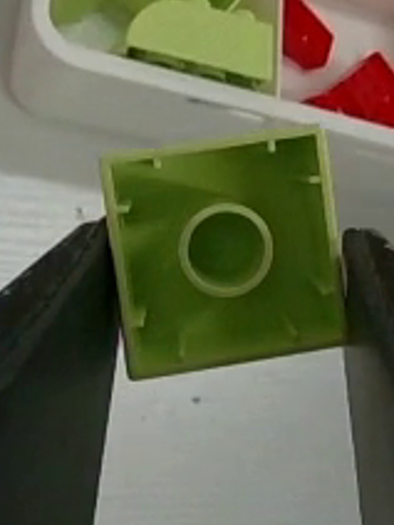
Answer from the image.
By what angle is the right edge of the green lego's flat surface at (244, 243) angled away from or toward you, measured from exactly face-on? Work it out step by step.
Normal (right, down, forward): x=0.03, y=0.01, z=-1.00
Result: away from me by 5°
